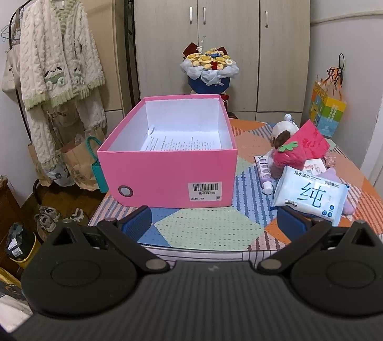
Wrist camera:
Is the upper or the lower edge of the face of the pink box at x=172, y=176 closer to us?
the upper edge
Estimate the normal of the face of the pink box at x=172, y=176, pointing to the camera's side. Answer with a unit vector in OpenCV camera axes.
x=-0.05, y=0.61, z=-0.79
